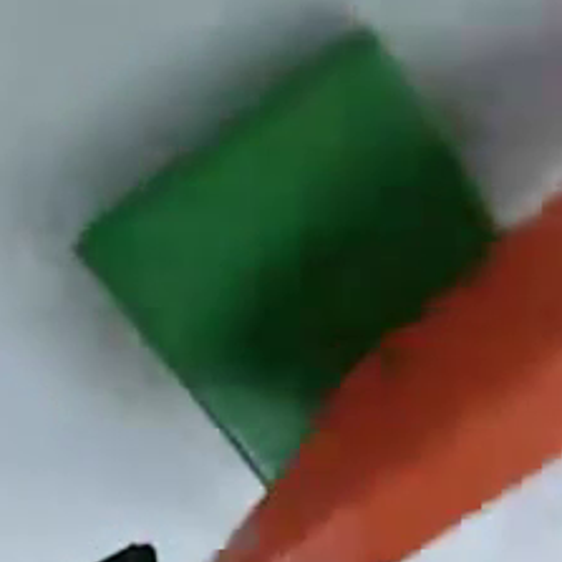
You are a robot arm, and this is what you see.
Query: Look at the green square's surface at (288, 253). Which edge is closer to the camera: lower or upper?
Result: upper
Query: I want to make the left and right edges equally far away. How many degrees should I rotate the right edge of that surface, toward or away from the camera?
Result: turn it away from the camera by 3°
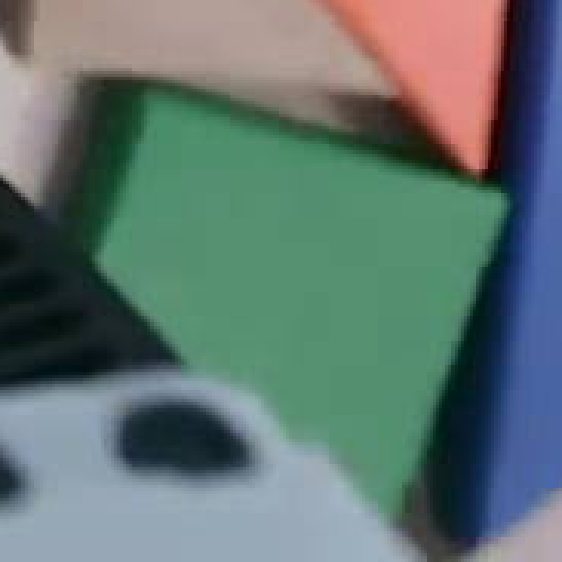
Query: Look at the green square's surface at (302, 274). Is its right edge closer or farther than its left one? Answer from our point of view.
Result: farther
